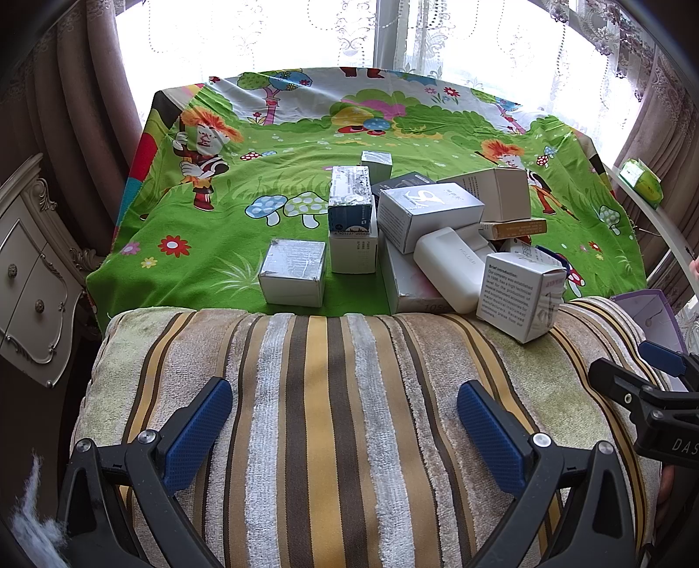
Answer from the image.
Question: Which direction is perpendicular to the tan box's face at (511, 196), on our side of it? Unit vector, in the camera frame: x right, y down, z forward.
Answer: (0.26, 0.21, -0.94)

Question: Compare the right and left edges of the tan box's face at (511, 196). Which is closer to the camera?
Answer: left

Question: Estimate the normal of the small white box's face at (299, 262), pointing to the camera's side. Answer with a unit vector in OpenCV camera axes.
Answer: (0.05, -0.62, -0.78)

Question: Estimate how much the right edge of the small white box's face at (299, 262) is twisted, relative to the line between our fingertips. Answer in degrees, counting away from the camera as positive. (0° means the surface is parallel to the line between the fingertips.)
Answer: 1

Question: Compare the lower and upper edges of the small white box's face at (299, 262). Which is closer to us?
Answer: lower

